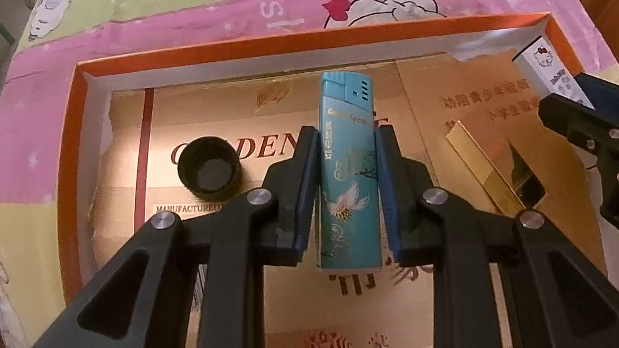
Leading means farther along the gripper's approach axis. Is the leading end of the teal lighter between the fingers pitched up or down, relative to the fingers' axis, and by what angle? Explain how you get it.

Ends: upper <345, 71>; lower <350, 270>
Axis, lower to upper (right, down, forward): [0.02, -0.97, 0.26]
Fingers: [0.10, -0.60, 0.79]
Result: 38 degrees up

